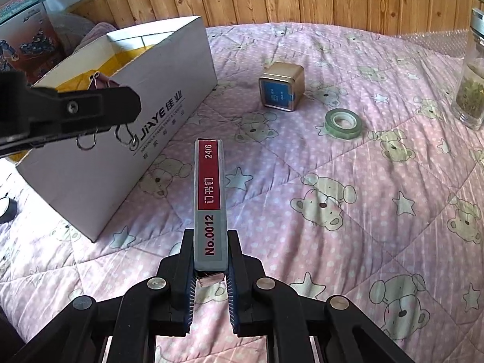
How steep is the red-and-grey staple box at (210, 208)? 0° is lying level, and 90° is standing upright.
8 degrees

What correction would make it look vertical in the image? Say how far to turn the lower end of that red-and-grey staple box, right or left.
turn it left by 1 degree

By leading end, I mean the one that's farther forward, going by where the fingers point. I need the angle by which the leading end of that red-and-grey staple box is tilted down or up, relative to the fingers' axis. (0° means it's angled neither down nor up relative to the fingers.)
up by 42 degrees

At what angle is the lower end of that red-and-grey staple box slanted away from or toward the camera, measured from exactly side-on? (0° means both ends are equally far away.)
toward the camera by 27 degrees

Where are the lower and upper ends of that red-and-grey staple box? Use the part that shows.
(211, 277) and (209, 138)

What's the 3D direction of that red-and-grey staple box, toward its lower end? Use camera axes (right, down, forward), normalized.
(0.08, 0.86, -0.51)

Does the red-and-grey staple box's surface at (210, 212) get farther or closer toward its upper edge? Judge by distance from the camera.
farther

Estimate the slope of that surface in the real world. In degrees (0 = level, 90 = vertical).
15 degrees

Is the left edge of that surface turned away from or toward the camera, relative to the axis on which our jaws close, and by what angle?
toward the camera by 1 degree

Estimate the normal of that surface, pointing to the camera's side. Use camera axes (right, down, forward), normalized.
(0.13, -0.51, -0.85)

